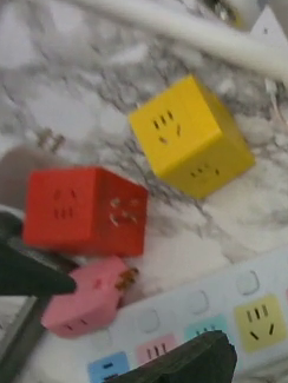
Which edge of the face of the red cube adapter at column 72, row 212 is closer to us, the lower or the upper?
the lower edge
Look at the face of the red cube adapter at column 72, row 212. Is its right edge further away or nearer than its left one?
nearer
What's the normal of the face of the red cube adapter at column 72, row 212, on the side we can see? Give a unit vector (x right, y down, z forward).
(-0.58, -0.28, -0.77)
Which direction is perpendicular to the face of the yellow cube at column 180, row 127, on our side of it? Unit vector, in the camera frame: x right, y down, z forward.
(-0.59, -0.27, -0.76)
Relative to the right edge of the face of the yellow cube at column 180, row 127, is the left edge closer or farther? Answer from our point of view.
farther
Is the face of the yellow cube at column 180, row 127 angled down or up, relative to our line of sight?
up
